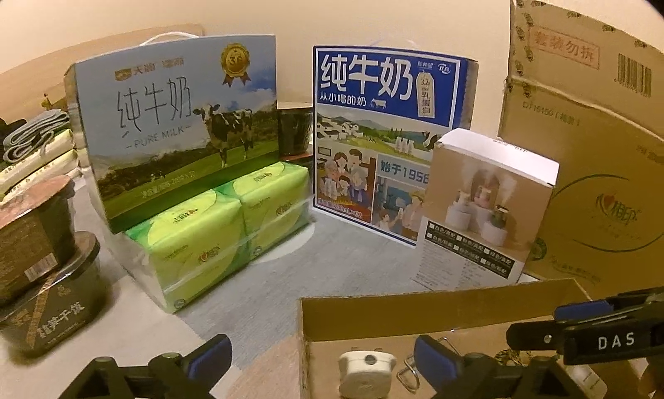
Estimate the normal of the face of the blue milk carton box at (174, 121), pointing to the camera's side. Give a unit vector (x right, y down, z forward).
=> x=0.79, y=0.28, z=-0.54
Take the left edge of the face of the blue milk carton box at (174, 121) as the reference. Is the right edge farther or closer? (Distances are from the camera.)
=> Farther
